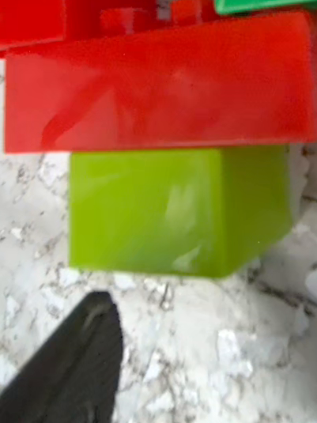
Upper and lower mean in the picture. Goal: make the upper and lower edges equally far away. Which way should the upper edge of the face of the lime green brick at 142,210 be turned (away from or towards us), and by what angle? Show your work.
Normal (right, down, forward): (-0.52, 0.25, -0.82)
Result: Turn it 17 degrees away from us

